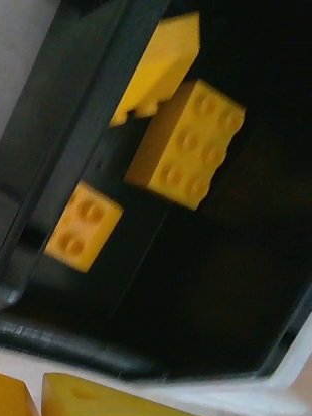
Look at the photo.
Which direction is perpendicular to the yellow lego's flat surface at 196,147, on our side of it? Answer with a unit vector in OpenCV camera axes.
[0.58, 0.23, -0.78]

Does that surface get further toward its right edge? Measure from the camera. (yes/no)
yes

